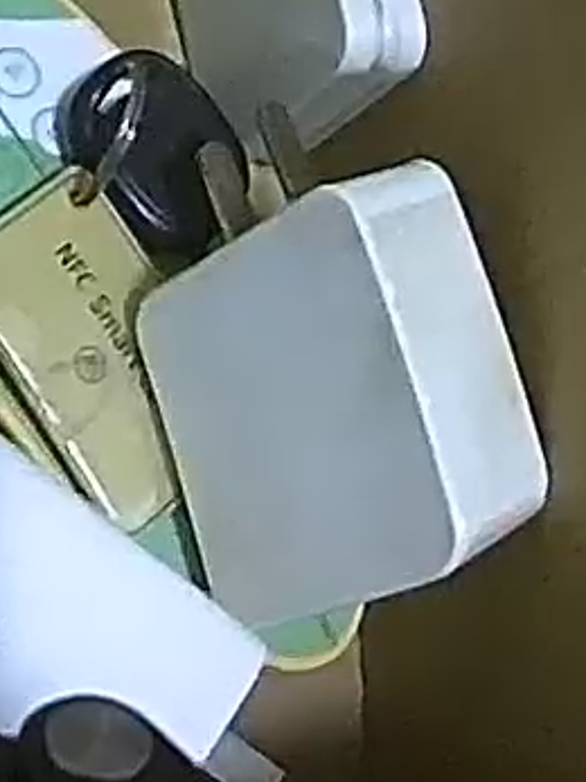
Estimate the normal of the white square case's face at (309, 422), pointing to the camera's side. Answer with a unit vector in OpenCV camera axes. (-0.60, 0.25, -0.75)
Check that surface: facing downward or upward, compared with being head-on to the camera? down
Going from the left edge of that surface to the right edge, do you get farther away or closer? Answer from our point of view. closer
